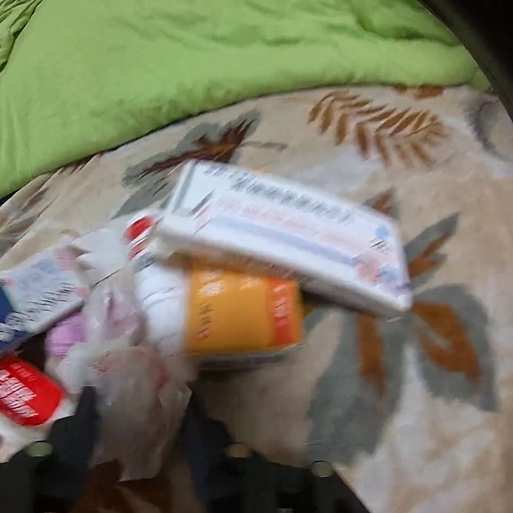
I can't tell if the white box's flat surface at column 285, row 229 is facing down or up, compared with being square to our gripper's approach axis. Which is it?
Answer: Up.
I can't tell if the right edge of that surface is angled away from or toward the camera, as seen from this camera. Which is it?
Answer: Away.
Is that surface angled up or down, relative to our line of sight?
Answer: Up.
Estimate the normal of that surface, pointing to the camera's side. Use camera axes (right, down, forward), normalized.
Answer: x=0.24, y=-0.53, z=-0.81
